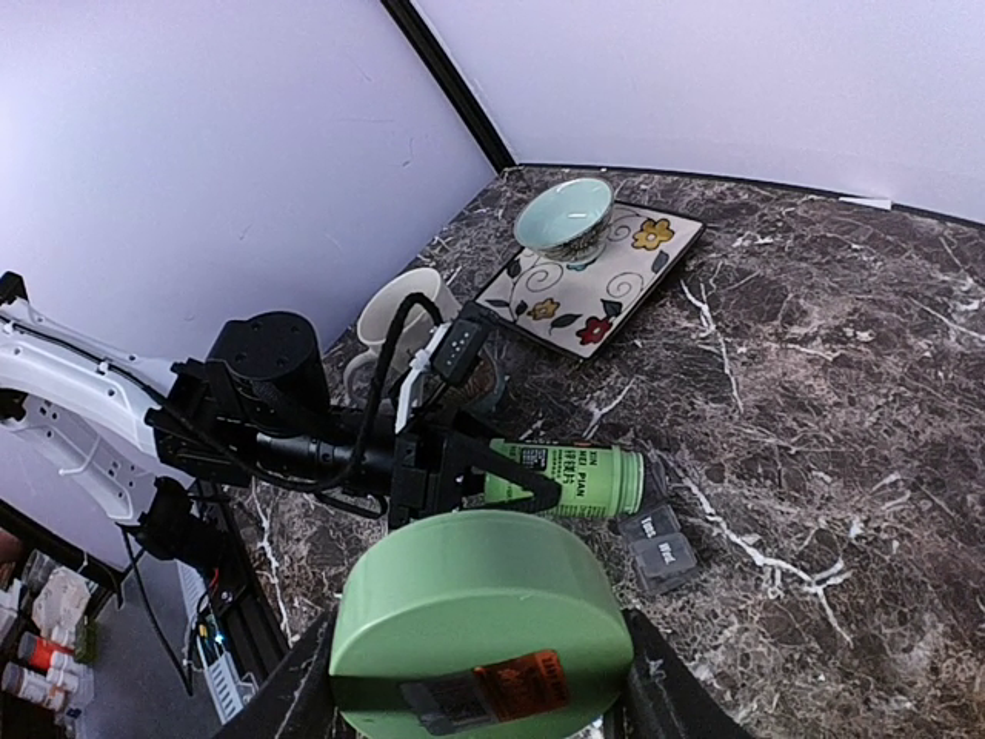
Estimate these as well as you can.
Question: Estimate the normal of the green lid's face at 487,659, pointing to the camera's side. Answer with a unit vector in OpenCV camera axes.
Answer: (0.09, 0.29, -0.95)

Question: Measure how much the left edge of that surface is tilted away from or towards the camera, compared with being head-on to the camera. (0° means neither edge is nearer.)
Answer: Towards by 7 degrees.

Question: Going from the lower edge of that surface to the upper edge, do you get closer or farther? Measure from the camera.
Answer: Closer.

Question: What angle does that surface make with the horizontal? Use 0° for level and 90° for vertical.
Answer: 67 degrees.

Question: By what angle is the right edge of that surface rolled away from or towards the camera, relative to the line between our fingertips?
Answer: Away by 4 degrees.

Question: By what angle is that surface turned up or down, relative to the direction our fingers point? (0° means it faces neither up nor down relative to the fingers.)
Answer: Up by 8 degrees.

